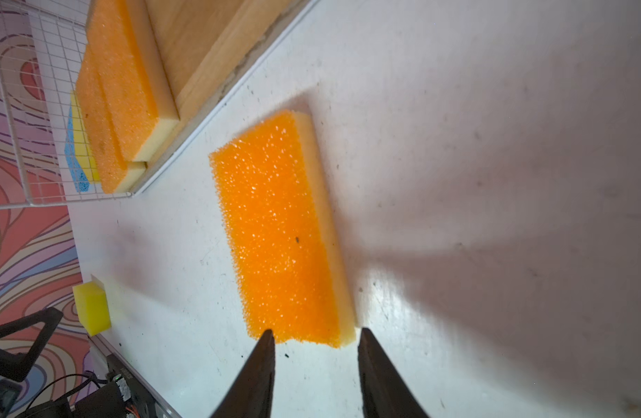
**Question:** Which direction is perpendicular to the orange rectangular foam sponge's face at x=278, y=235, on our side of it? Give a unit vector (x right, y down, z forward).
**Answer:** [-0.54, 0.13, -0.83]

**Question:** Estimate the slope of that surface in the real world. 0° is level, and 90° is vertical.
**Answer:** 1 degree

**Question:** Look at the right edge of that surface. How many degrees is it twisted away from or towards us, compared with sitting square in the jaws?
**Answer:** towards by 35 degrees

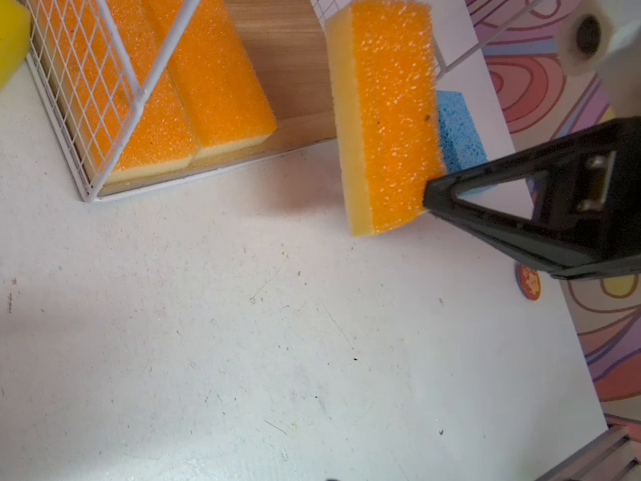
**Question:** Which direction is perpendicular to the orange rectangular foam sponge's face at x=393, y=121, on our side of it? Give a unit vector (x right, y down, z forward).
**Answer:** [0.68, -0.03, -0.74]

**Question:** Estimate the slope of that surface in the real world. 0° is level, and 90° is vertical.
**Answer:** 20 degrees

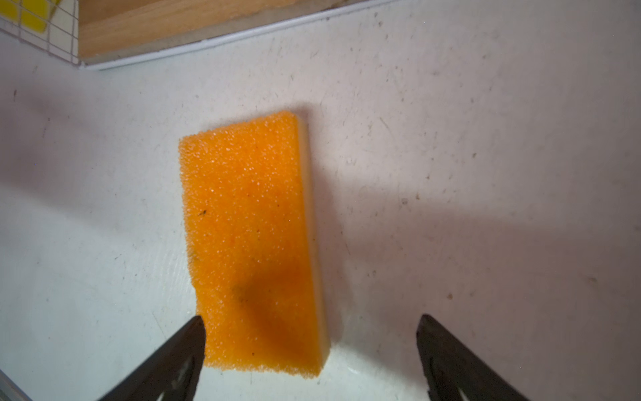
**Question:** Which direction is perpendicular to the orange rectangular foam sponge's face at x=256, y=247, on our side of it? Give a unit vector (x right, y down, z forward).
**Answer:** [-0.23, 0.01, -0.97]

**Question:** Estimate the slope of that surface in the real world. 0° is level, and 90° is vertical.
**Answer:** 1 degree

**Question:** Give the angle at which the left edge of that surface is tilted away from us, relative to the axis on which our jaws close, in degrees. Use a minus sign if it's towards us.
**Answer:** 17

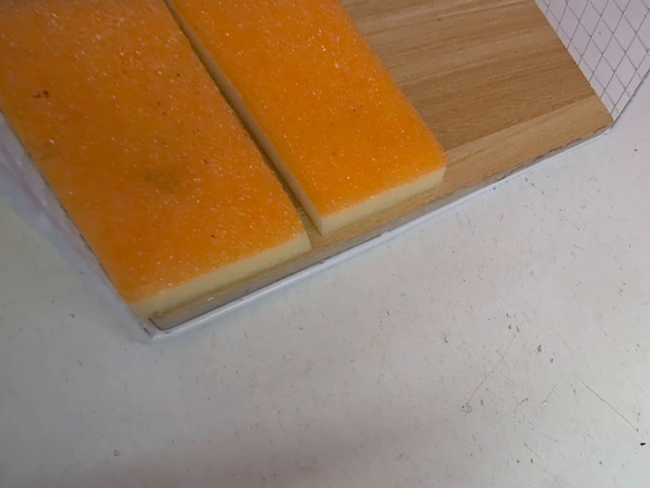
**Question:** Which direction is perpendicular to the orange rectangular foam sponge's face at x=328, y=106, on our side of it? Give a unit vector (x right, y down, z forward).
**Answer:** [0.02, -0.51, -0.86]

